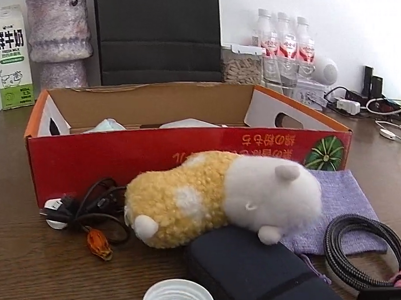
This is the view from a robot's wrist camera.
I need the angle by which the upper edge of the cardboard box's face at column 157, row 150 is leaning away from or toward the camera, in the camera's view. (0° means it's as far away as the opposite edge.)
25° toward
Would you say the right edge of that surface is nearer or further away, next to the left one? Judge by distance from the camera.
further away
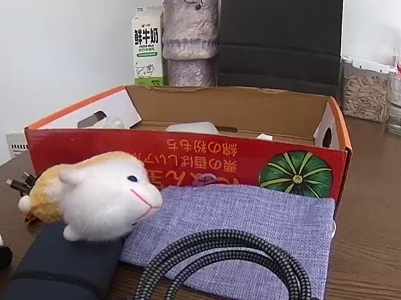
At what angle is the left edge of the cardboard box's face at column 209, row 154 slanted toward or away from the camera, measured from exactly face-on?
18° away
